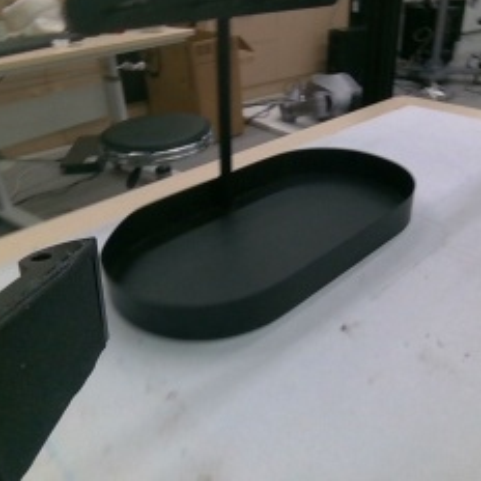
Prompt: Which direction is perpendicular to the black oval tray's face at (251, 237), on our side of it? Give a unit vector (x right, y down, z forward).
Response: [-0.05, -0.84, -0.54]

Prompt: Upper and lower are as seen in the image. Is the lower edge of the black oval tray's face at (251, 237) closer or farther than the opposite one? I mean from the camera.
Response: closer

